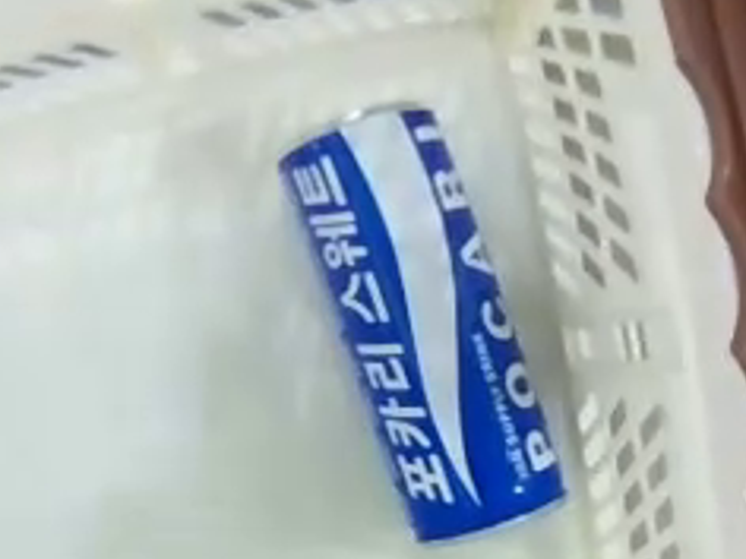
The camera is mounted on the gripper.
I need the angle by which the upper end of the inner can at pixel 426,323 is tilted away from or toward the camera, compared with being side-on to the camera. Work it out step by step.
Ends: upper 350,118; lower 496,530
Axis, lower to upper (right, down, forward): (-0.33, -0.94, 0.06)
Result: 0 deg
